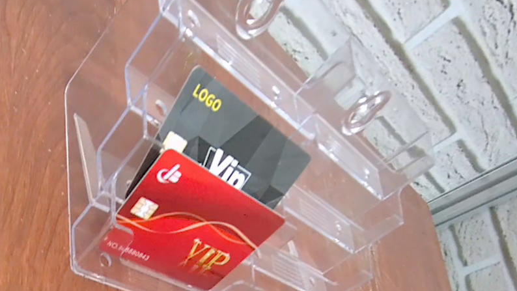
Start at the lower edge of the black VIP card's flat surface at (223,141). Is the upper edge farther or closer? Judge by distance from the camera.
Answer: closer
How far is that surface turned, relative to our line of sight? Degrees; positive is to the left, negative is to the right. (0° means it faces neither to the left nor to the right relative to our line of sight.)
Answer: -36
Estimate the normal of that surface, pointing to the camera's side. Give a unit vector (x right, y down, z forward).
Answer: [0.61, 0.28, -0.74]
